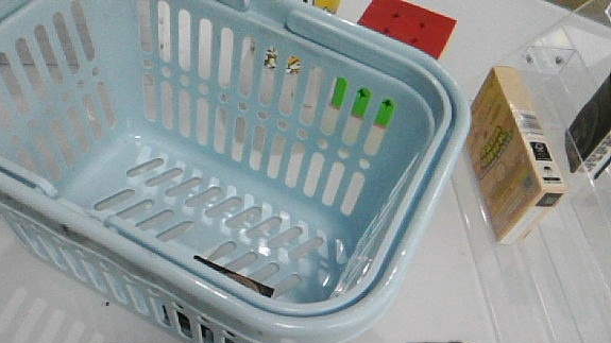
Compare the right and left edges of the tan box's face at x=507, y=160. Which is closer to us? right
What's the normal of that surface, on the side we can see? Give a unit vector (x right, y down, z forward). x=-0.98, y=-0.04, z=-0.19
